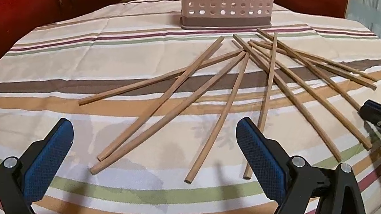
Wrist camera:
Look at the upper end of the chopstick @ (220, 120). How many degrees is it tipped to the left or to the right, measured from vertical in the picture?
right by 26°
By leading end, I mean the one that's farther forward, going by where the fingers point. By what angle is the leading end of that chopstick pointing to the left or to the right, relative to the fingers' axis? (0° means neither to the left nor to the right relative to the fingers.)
right by 36°
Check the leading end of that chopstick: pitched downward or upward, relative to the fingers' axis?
up
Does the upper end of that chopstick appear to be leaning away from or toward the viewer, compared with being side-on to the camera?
away
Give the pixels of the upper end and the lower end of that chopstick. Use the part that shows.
(248, 55) and (186, 182)
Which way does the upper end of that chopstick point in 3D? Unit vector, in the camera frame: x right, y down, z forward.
(0.44, -0.66, 0.62)
